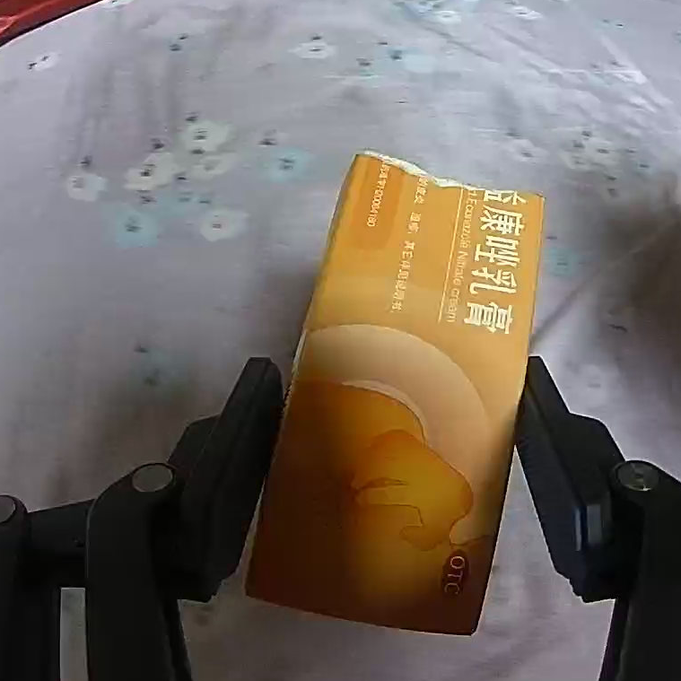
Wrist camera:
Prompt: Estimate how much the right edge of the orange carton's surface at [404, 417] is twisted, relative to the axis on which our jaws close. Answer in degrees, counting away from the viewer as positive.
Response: 2

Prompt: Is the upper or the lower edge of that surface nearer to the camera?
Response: the lower edge

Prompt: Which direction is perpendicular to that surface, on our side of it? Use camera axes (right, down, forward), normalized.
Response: (-0.04, -0.29, -0.96)

